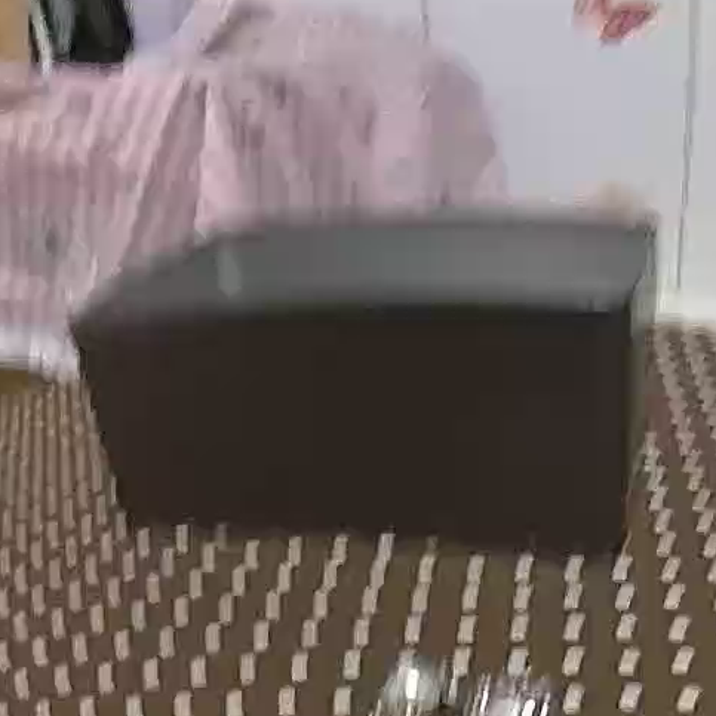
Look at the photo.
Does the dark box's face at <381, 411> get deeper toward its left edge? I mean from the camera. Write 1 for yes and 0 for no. 1
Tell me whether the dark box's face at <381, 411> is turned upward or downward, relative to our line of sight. downward
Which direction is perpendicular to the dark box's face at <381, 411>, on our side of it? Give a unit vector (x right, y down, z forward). [-0.33, 0.37, -0.87]
